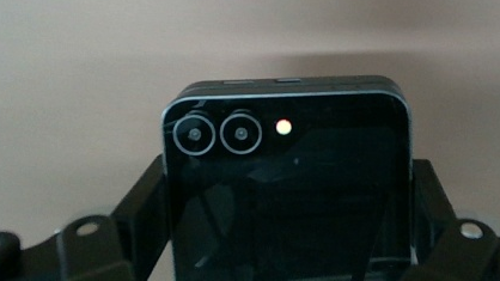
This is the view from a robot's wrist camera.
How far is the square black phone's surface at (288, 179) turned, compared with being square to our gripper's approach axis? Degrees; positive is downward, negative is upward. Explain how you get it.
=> Normal (right, down, forward): (-0.15, 0.37, -0.92)
Fingers: (0.15, -0.37, 0.92)
Result: 0
